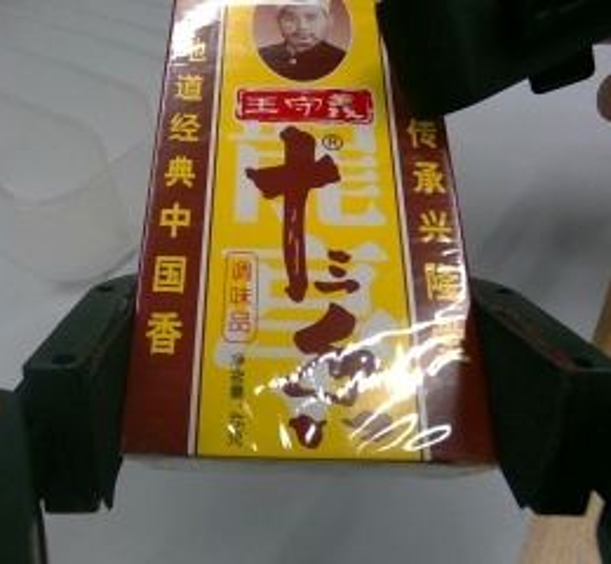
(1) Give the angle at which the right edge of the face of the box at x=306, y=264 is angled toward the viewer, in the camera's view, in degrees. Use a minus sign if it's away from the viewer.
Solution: -8
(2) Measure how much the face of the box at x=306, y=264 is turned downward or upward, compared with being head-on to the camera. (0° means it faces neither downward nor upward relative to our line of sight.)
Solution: Upward by 24 degrees
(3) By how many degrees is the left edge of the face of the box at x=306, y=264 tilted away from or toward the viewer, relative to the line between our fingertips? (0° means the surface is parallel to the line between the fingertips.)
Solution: Toward the viewer by 1 degree
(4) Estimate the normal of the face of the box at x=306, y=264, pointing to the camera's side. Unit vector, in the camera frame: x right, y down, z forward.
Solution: [0.12, -0.37, -0.92]
